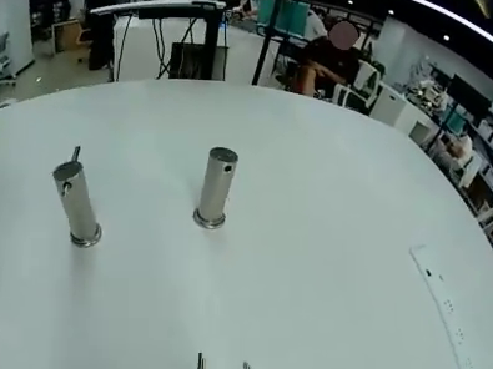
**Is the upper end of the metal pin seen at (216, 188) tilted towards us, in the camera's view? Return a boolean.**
true

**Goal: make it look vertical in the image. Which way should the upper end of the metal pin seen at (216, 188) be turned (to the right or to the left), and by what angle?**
turn it to the left by 15°

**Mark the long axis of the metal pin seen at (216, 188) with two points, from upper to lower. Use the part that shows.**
(227, 148) and (205, 228)

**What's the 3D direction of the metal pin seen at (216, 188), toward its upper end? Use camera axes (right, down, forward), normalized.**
(0.29, -0.76, -0.58)

